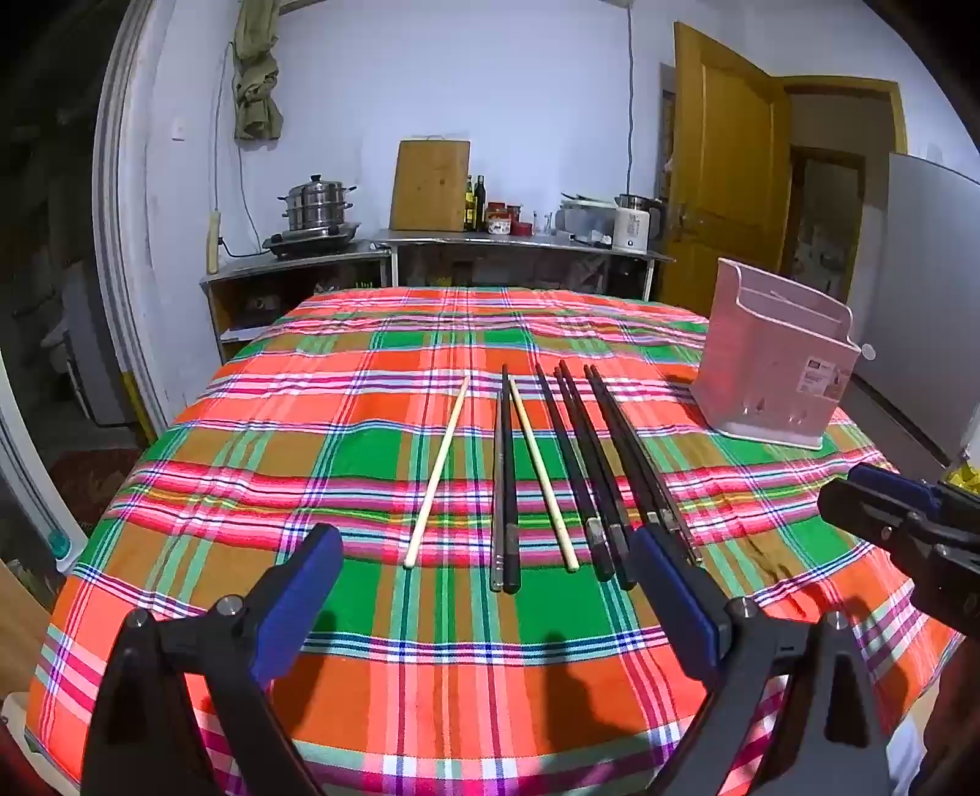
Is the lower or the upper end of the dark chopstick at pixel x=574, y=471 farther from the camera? the upper end
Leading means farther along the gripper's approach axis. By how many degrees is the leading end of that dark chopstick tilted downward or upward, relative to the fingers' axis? 19° upward
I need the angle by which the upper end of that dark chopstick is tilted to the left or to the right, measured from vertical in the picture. 18° to the left
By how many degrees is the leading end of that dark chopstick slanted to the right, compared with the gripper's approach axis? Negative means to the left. -2
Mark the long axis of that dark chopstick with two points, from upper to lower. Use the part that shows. x=536, y=363 and x=607, y=580
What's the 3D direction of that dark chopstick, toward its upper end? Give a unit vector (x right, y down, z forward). x=-0.05, y=-0.51, z=0.86
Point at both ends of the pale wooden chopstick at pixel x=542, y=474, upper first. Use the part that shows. x=508, y=376 and x=573, y=572
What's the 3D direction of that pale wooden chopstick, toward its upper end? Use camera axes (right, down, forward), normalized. x=-0.12, y=-0.52, z=0.84
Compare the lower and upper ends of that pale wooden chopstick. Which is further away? the upper end
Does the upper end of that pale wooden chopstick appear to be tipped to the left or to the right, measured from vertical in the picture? to the left
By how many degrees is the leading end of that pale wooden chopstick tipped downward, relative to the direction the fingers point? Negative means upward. -20
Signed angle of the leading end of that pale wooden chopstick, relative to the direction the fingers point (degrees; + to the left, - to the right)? 6
